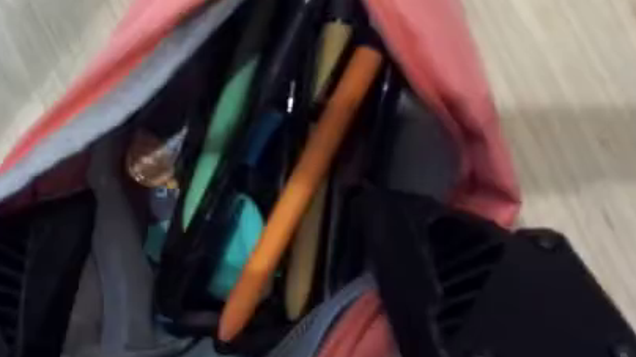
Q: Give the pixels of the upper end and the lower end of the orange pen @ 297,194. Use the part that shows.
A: 371,47 and 222,340
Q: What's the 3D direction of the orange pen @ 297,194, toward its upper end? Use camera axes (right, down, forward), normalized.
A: (0.45, -0.89, 0.06)
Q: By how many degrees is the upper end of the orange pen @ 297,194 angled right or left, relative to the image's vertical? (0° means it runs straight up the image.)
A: 27° right
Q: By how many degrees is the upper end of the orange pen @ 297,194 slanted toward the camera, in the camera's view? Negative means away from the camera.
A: -1
